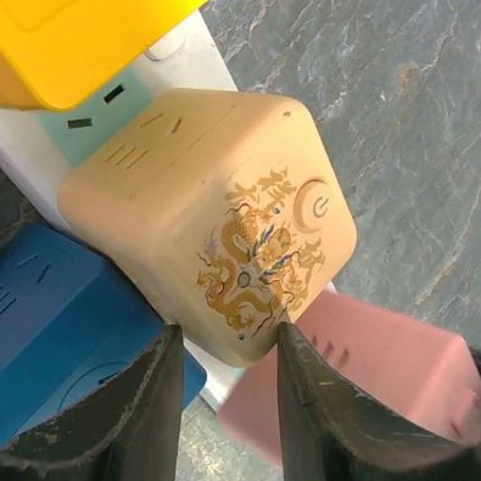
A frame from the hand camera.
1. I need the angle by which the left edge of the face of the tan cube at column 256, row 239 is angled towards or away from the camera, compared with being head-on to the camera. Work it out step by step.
Normal (right, down, forward): [0.60, 0.23, -0.77]
Result: towards by 40°
